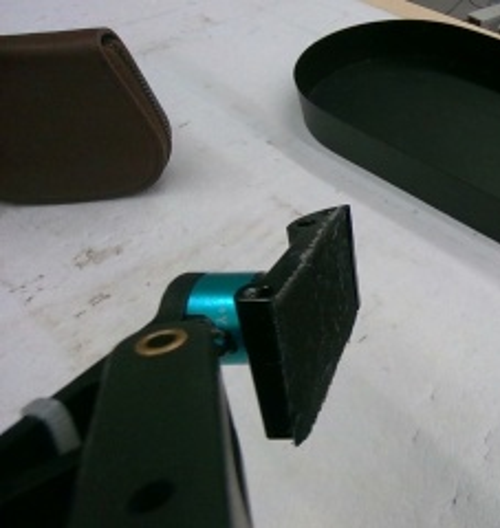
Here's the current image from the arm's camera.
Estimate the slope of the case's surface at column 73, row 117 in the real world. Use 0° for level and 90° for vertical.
82°.
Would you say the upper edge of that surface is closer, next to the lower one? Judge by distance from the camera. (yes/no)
Yes.
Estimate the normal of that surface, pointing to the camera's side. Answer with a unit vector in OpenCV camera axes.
[-0.04, 0.62, -0.78]
